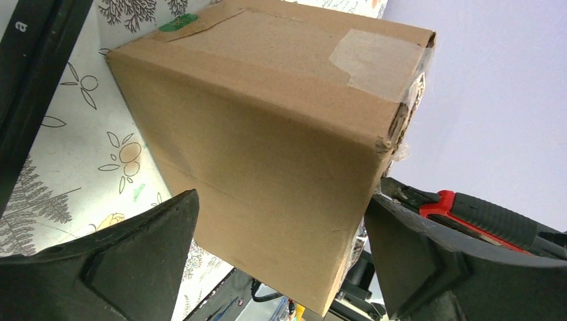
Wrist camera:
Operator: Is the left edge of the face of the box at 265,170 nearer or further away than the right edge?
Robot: further away
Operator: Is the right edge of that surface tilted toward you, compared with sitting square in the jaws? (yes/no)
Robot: yes
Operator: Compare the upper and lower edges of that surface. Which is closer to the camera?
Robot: the upper edge
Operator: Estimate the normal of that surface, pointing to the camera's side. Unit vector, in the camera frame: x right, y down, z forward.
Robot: (-0.48, 0.62, -0.62)
